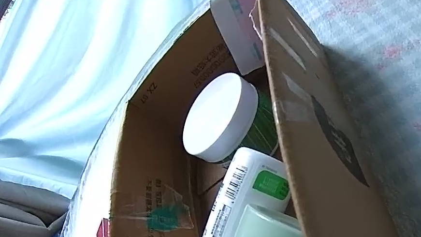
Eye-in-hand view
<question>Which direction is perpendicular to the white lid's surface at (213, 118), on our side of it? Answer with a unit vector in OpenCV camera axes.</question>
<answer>(-0.75, -0.45, -0.48)</answer>
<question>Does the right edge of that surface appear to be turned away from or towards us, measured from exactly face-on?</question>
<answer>Towards us.</answer>
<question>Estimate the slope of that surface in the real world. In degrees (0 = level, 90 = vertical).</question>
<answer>3°.</answer>
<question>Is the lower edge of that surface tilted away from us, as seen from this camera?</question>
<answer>No.</answer>
